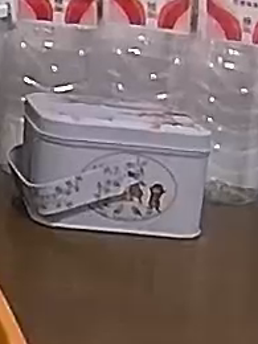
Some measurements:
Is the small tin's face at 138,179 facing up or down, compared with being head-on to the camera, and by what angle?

15° down

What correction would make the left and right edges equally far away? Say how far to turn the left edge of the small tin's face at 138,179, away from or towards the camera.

turn it 19° away from the camera

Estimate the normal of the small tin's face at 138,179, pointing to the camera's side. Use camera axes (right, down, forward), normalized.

(0.31, 0.23, -0.92)

